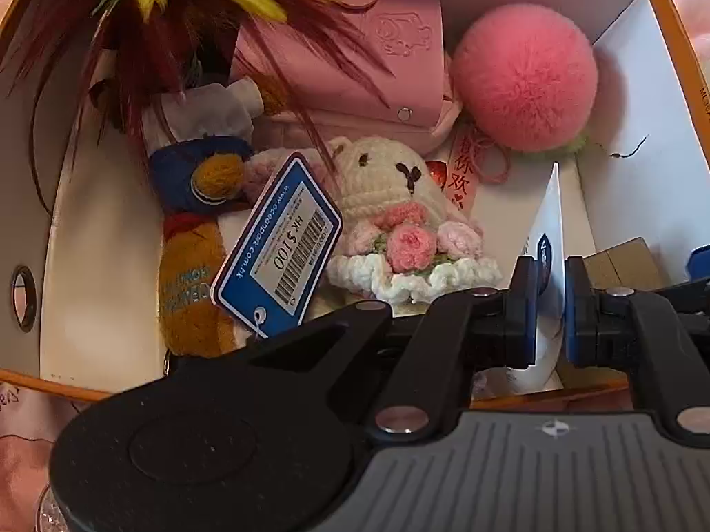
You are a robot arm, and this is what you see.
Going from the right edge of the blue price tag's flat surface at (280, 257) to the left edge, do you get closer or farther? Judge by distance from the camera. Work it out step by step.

Normal (right, down, forward): (0.78, 0.02, -0.62)
Result: closer

